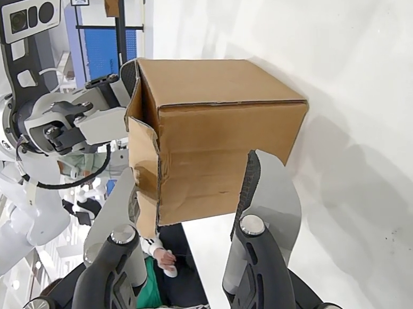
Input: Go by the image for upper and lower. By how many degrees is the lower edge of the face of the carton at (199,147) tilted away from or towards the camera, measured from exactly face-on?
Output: Away by 35 deg
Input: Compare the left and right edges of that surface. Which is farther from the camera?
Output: Right
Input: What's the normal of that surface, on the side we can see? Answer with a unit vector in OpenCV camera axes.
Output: x=0.30, y=0.57, z=-0.76
